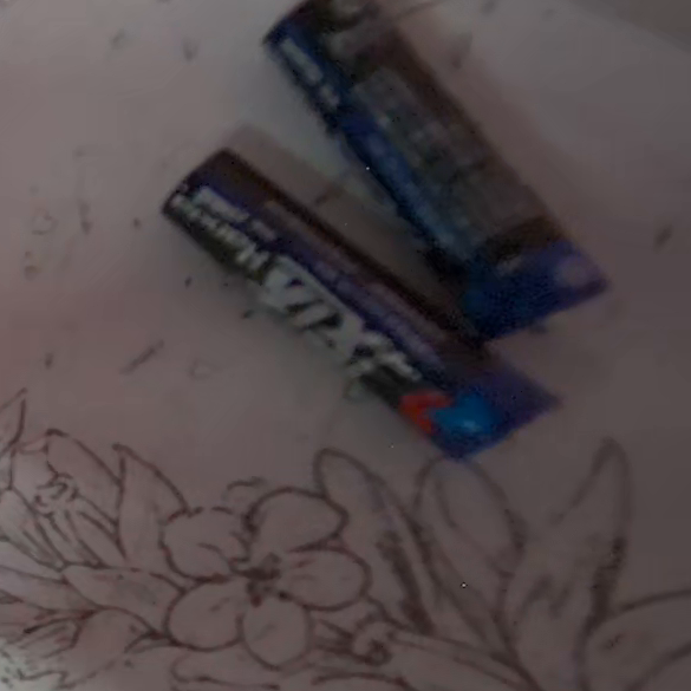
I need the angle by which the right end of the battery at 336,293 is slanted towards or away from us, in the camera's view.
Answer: 3° towards
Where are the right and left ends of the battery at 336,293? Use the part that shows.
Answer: 505,437 and 193,170
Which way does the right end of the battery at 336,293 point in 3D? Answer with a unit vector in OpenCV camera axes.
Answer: [0.66, 0.75, -0.01]
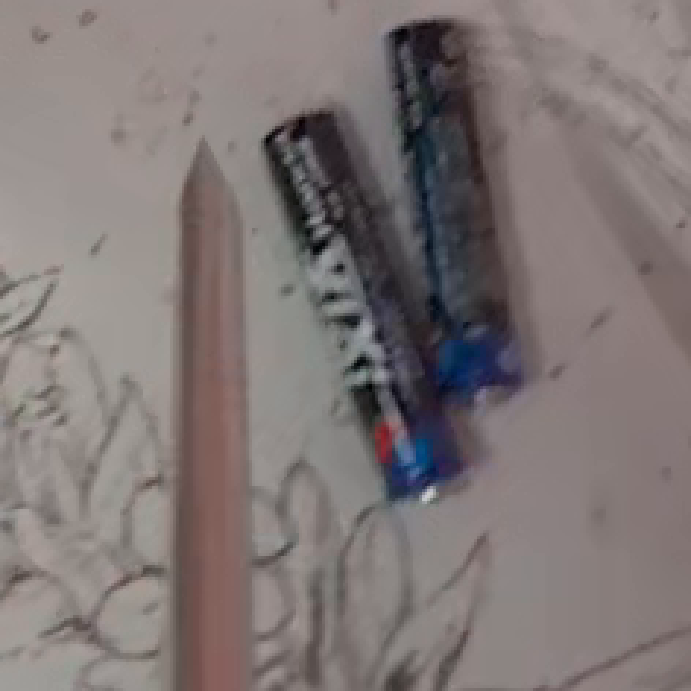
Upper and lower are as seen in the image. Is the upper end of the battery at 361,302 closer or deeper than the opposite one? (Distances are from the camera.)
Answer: deeper
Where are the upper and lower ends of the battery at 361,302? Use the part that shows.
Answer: 298,116 and 427,497
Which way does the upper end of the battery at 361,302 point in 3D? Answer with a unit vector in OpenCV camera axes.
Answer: [-0.34, -0.93, 0.13]
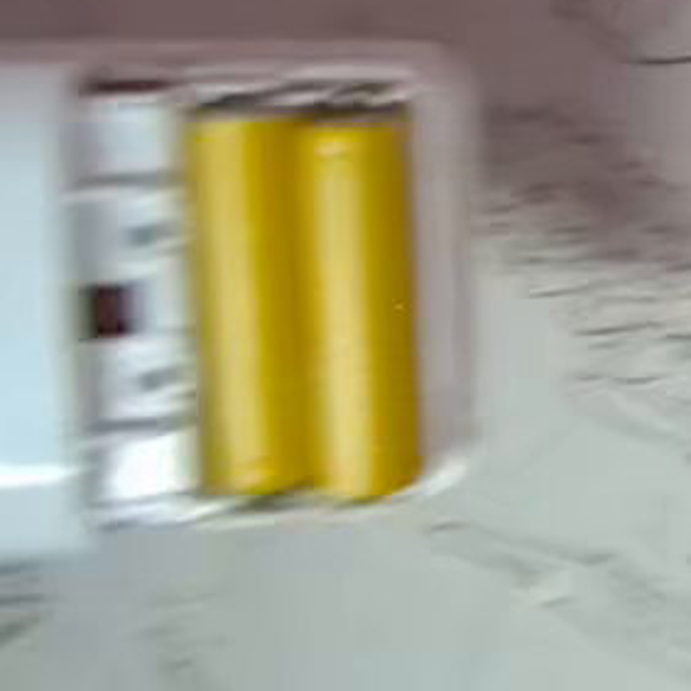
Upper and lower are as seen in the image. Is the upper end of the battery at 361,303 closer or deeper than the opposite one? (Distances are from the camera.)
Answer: closer
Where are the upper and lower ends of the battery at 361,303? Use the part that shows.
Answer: 352,109 and 370,501
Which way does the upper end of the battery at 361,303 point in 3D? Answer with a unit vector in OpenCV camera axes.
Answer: [-0.09, -0.95, -0.30]
